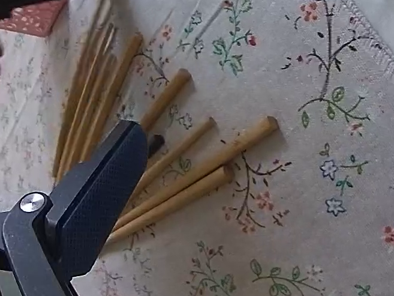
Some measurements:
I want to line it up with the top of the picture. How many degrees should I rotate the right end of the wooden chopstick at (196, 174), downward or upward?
Turn it 33° down.
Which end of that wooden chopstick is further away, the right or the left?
Left.
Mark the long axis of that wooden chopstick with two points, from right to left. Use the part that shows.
(276, 119) and (115, 224)
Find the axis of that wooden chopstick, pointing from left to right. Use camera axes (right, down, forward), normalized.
(0.60, -0.45, -0.66)
